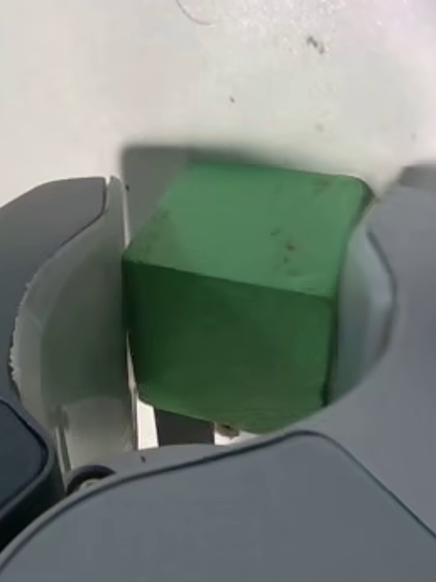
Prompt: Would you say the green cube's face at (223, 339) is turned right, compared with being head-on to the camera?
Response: No.

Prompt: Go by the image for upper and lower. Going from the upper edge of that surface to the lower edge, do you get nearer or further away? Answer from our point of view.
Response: Further away.

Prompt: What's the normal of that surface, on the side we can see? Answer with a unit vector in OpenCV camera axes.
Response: x=-0.28, y=0.43, z=-0.86

